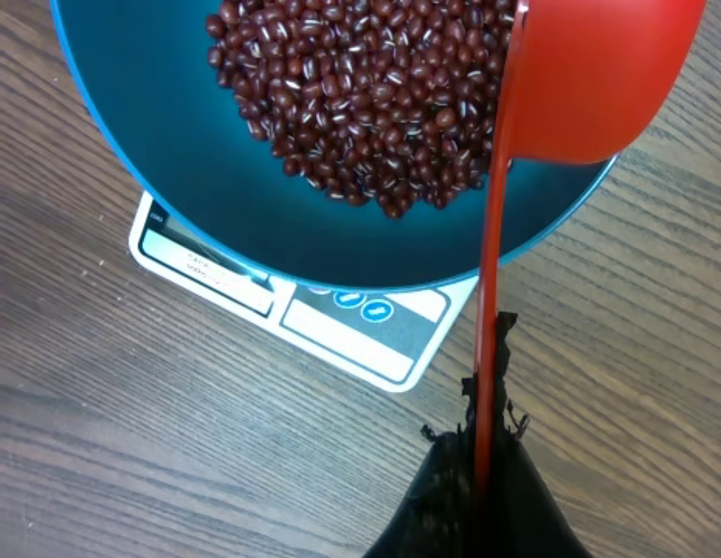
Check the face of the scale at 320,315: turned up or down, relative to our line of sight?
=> Down.
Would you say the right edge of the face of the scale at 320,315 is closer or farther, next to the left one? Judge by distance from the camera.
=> Closer.
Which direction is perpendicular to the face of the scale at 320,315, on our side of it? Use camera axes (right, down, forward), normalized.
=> x=-0.27, y=0.31, z=-0.91
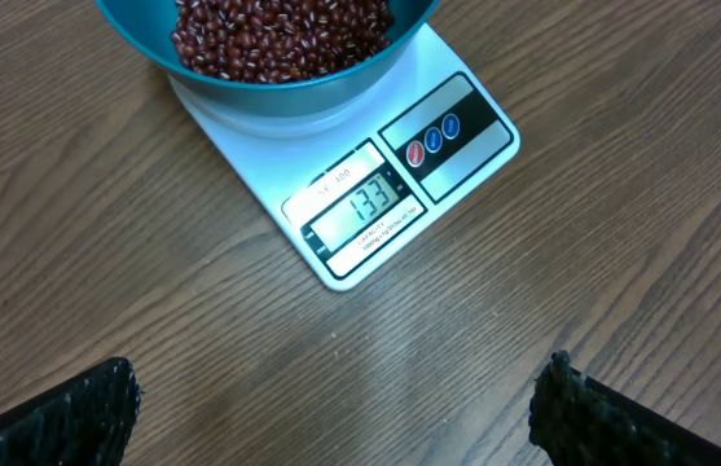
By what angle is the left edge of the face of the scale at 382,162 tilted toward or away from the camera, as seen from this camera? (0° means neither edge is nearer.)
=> Toward the camera by 11 degrees.
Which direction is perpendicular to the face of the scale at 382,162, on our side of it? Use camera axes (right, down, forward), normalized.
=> x=0.13, y=-0.11, z=-0.99
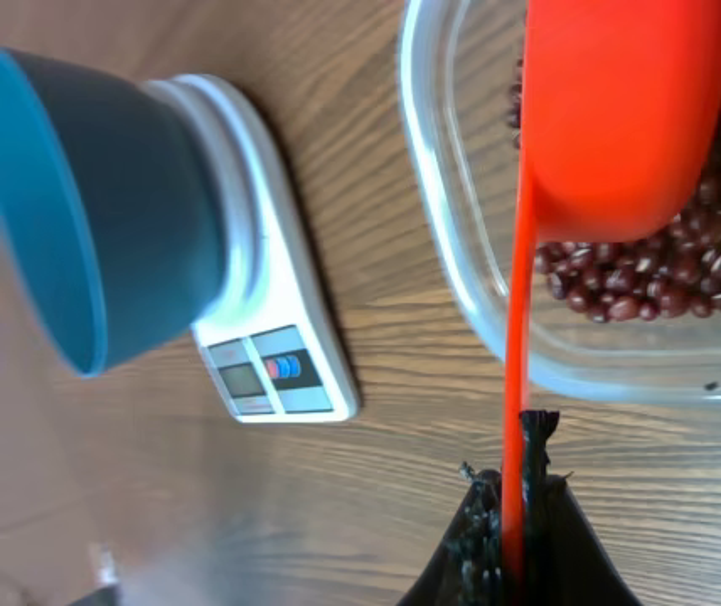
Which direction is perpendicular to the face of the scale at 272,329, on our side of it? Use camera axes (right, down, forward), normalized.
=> x=-0.75, y=0.35, z=-0.56
